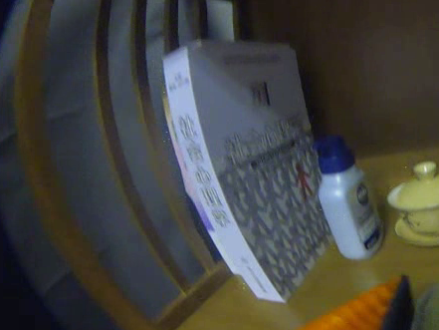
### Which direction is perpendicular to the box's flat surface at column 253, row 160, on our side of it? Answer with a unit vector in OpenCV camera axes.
(0.66, -0.12, -0.74)

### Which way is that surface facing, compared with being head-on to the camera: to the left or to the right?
right

